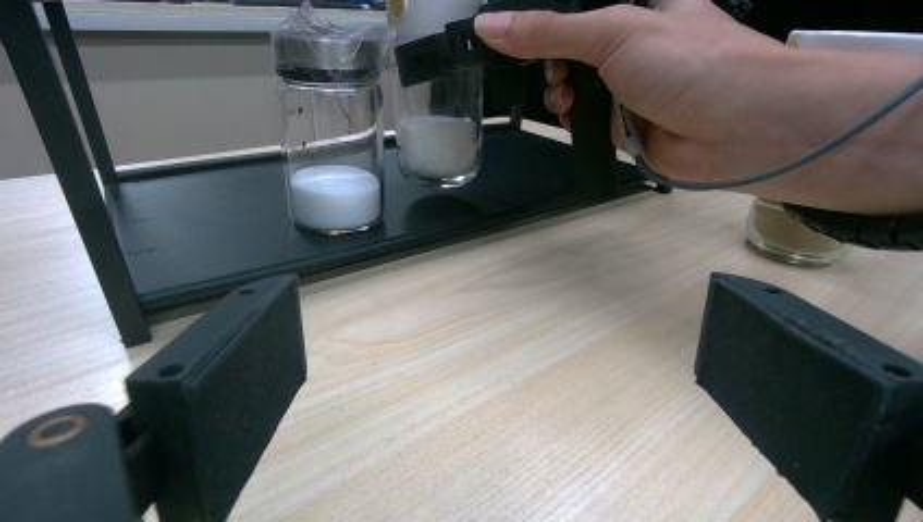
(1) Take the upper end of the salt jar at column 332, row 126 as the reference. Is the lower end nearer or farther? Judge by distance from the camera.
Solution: farther
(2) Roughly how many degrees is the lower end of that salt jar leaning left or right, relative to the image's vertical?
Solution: 3° right
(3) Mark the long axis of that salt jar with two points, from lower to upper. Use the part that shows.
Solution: column 337, row 233 and column 325, row 6
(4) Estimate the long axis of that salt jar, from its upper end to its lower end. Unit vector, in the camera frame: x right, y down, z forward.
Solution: (-0.07, 0.88, 0.46)
